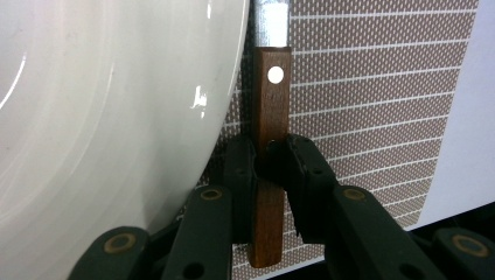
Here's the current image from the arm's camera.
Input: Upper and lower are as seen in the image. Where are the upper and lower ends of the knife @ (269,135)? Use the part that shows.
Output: (273,0) and (265,268)
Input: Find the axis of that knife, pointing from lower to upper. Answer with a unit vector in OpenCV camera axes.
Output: (0.01, -0.96, -0.29)
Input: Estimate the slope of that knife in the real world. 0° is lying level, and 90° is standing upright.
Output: 4°
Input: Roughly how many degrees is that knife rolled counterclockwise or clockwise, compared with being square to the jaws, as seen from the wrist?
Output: 0°
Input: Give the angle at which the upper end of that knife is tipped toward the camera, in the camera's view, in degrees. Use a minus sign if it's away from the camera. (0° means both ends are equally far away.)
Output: 20
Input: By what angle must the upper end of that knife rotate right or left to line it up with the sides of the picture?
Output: turn it left by 2°
